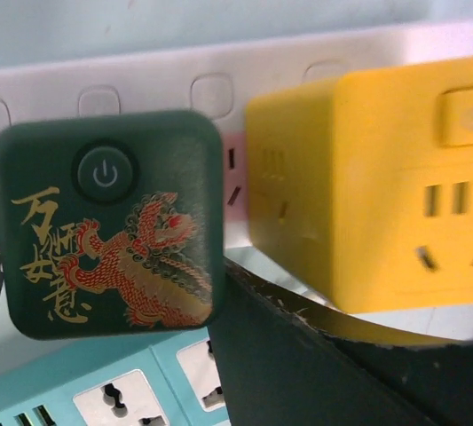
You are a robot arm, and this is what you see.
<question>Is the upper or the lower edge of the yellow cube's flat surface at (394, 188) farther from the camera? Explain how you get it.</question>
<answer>Normal (right, down, forward): (0.29, 0.21, -0.93)
Result: lower</answer>
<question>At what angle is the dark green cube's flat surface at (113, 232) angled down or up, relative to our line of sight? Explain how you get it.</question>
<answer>Normal (right, down, forward): (0.32, 0.22, -0.92)
Result: 15 degrees down</answer>
